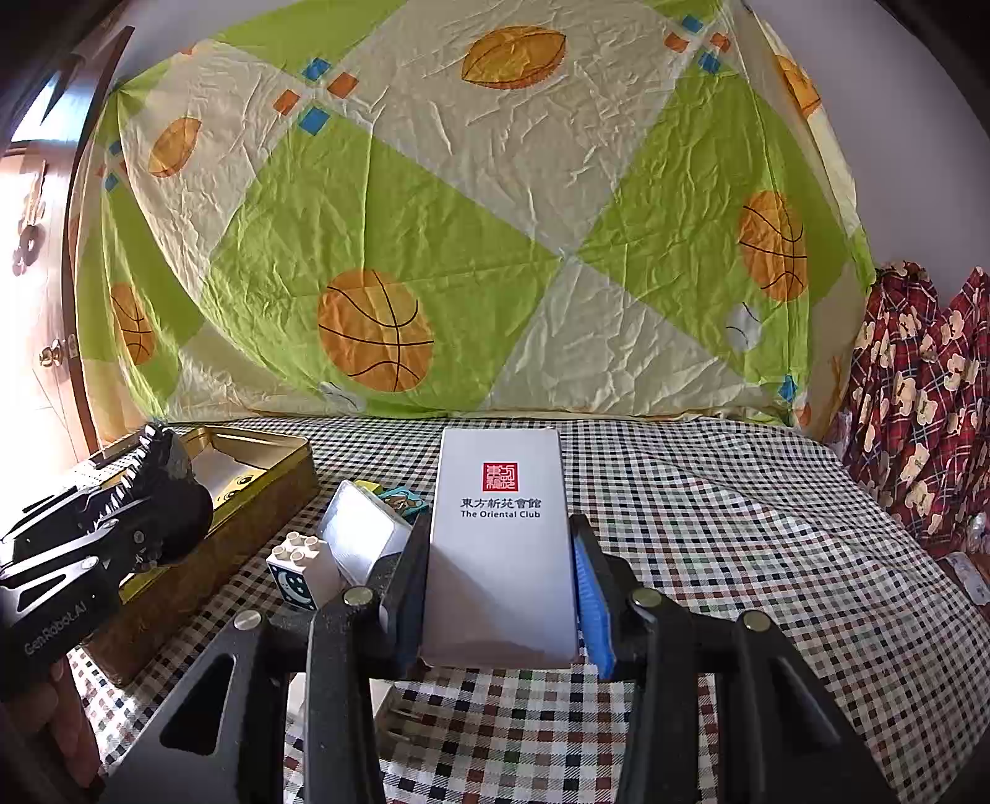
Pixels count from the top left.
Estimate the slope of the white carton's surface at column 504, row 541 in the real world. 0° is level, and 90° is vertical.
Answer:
29 degrees.
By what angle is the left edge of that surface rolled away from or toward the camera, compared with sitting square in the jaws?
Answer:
Away by 1 degree.
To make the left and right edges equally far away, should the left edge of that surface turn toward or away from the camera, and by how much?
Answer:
0 degrees.
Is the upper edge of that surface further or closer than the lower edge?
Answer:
Further.
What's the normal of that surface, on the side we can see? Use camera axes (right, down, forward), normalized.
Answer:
(-0.03, -0.68, -0.74)
